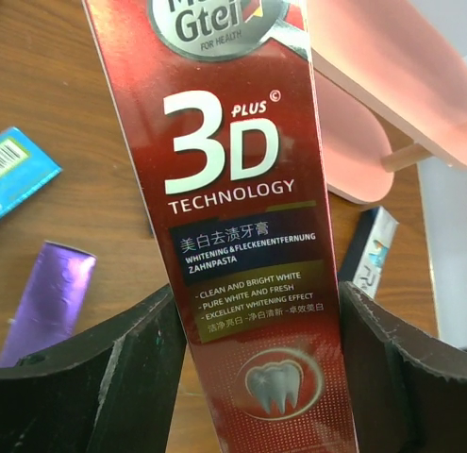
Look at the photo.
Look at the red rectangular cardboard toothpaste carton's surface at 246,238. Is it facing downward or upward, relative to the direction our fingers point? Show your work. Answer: Normal (right, down, forward): [-0.06, 0.31, -0.95]
Fingers: [0.09, -0.74, 0.67]
Result: Upward.
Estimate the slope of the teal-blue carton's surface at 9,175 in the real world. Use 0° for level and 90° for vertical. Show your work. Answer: Normal (right, down, forward): [0.52, -0.20, -0.83]
Up: [0.49, -0.22, -0.84]
Result: 2°.
